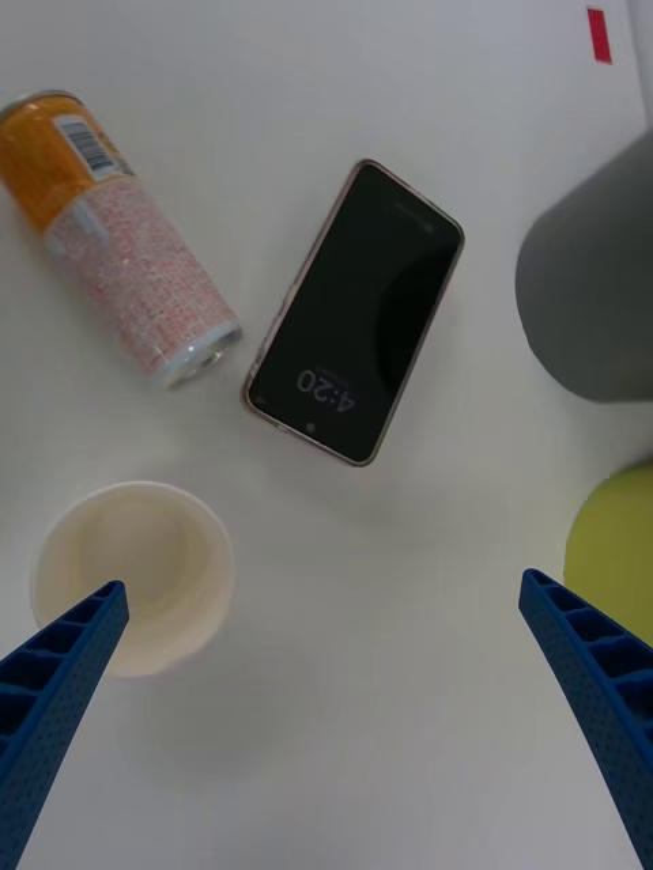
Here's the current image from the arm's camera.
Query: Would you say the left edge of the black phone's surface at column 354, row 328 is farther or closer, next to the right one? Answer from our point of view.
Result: Closer
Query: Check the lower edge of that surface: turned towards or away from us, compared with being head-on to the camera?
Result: Towards us
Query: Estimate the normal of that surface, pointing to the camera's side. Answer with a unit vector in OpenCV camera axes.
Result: x=0.36, y=-0.09, z=-0.93
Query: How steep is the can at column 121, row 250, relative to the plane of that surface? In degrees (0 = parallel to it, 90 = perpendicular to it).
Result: 0 deg
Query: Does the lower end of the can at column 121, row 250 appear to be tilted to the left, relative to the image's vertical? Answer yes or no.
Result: No
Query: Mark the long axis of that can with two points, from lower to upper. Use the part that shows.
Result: column 203, row 369 and column 17, row 99
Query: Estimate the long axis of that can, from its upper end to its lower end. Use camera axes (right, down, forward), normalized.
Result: x=0.55, y=0.82, z=0.14
